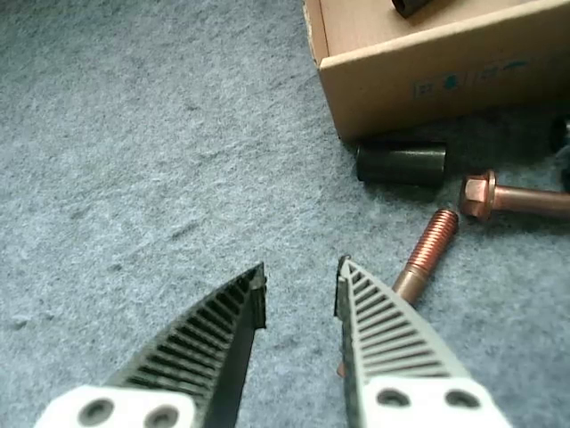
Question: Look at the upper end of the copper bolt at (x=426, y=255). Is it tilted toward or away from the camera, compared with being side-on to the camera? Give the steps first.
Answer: Ends: upper (x=450, y=210); lower (x=403, y=299)
Axis, lower to upper (right, down, forward): [0.53, -0.81, 0.24]
Result: Away from the camera

